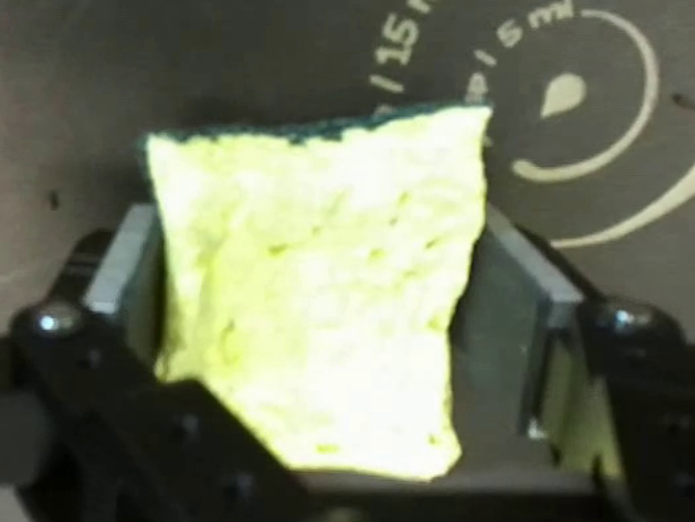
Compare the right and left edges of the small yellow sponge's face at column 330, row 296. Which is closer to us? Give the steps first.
Normal (right, down, forward): (0.25, 0.25, -0.94)
Result: Left.
